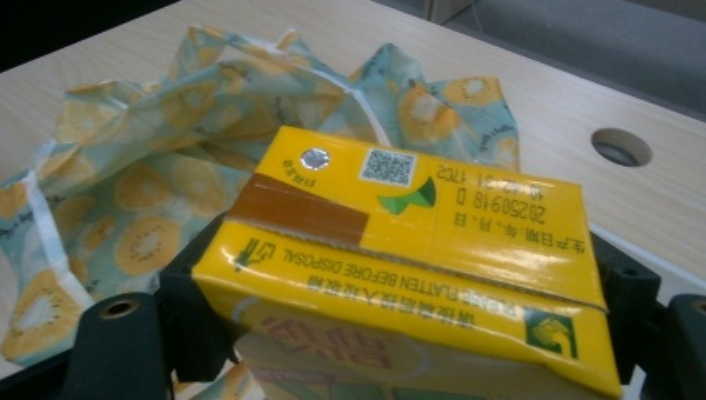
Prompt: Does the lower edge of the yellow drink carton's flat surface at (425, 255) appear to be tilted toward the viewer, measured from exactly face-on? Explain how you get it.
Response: Normal (right, down, forward): (0.00, -0.62, -0.79)
Result: Yes.

